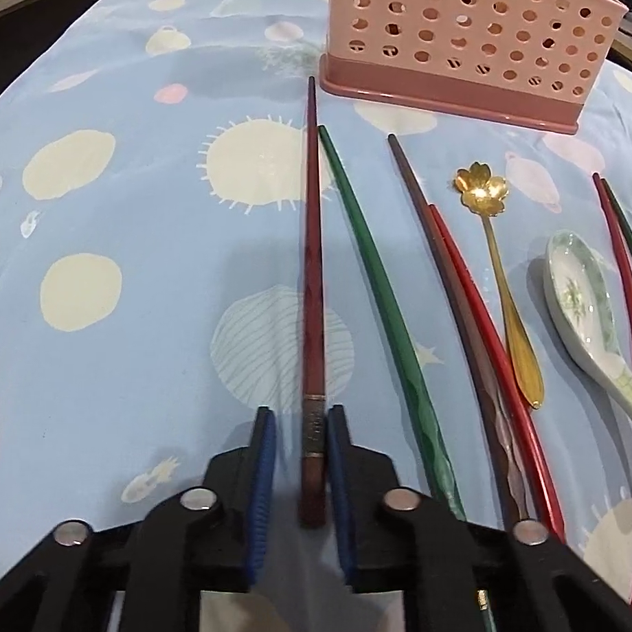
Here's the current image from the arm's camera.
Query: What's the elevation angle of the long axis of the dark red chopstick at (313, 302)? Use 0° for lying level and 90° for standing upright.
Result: 0°
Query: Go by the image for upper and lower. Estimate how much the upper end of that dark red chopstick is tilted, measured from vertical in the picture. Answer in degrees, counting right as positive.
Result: 0
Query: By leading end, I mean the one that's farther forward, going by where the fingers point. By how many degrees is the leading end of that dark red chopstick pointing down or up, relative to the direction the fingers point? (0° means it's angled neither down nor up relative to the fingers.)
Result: 43° up
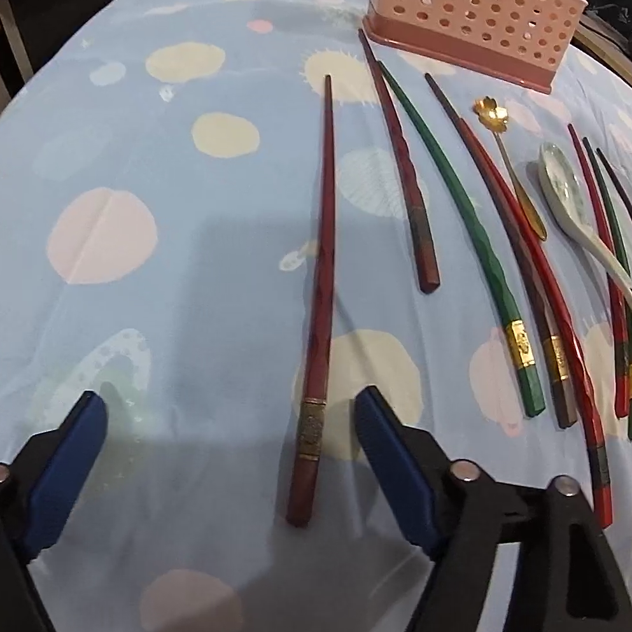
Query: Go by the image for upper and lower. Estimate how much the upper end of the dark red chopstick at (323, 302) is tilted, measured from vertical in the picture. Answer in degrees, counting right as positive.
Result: 4
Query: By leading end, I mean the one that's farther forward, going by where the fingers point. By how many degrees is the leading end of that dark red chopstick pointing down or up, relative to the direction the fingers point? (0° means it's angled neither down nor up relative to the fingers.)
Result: 44° up
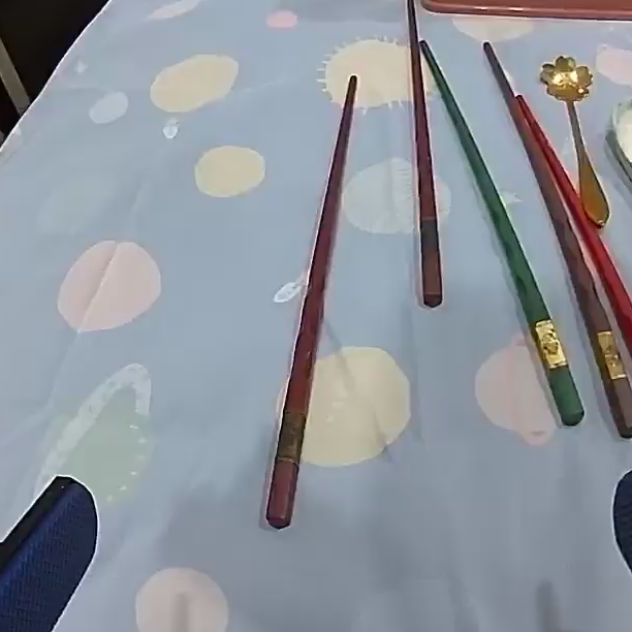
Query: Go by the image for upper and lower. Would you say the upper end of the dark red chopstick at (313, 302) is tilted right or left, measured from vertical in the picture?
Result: right
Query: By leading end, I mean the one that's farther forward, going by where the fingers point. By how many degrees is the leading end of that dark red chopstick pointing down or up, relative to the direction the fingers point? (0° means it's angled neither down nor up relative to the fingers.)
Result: 36° up
